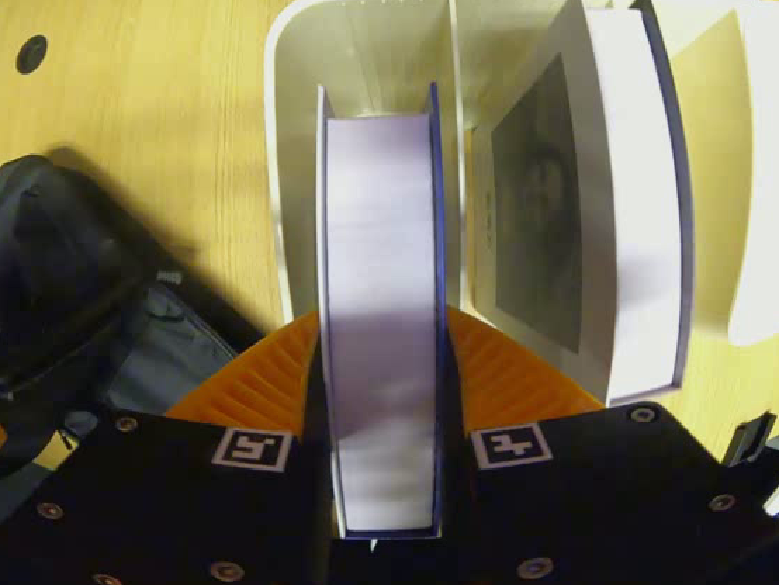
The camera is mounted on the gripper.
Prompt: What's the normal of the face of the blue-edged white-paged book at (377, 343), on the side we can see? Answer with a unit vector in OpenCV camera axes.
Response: (0.02, 0.07, -1.00)

